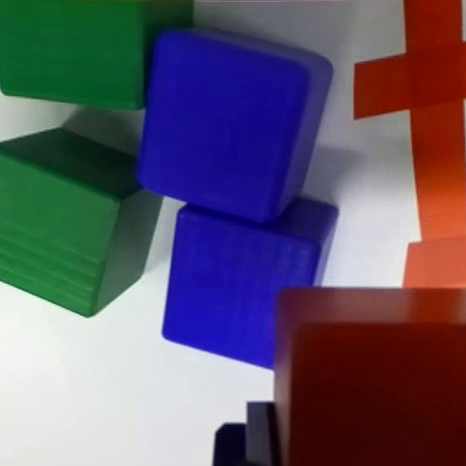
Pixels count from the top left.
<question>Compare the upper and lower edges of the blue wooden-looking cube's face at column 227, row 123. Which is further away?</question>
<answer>the lower edge</answer>
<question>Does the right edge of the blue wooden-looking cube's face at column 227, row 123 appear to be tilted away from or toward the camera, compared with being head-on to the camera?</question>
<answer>toward the camera</answer>
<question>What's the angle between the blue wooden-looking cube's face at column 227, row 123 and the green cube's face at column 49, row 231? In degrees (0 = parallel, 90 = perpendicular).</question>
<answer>1 degree</answer>
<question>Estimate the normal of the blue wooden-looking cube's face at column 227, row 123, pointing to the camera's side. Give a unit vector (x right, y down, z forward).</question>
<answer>[-0.26, 0.28, -0.92]</answer>
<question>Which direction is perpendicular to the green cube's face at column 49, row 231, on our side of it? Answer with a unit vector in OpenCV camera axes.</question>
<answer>[-0.27, 0.26, -0.93]</answer>
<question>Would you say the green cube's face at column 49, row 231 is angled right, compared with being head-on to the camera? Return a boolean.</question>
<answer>false</answer>
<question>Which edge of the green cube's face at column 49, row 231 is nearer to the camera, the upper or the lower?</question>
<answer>the upper edge</answer>
